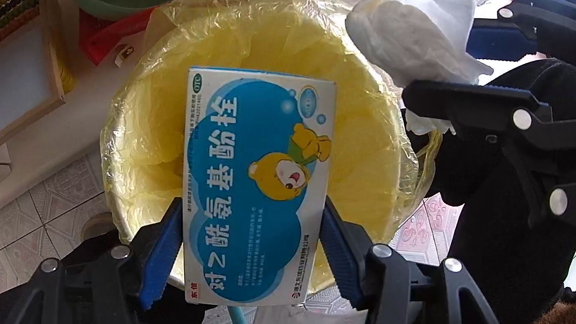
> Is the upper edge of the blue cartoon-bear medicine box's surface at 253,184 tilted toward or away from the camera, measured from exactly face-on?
toward
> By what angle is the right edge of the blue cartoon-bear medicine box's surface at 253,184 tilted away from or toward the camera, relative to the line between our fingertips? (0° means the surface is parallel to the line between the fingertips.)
4 degrees away
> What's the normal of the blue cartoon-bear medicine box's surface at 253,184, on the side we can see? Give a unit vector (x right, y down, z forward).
x=0.22, y=0.18, z=-0.96
